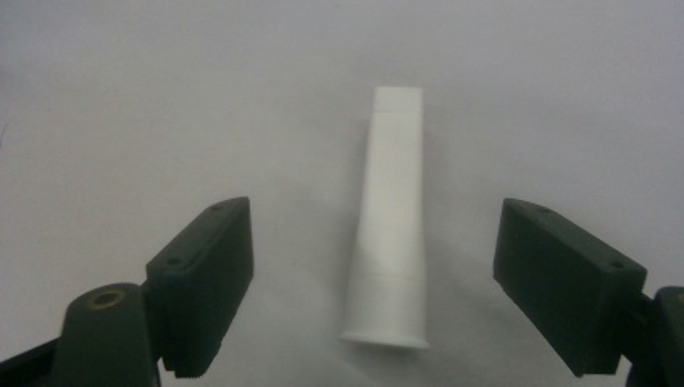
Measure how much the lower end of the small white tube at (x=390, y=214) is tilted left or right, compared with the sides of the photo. Left by 3 degrees.
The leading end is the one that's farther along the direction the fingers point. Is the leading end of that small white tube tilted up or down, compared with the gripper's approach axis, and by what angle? Up by 47 degrees.
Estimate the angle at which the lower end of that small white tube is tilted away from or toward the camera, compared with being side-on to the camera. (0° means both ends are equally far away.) Toward by 25 degrees.
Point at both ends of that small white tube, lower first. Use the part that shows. (x=383, y=344) and (x=396, y=87)
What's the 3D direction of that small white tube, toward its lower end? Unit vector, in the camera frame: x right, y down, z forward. x=-0.10, y=0.90, z=-0.42
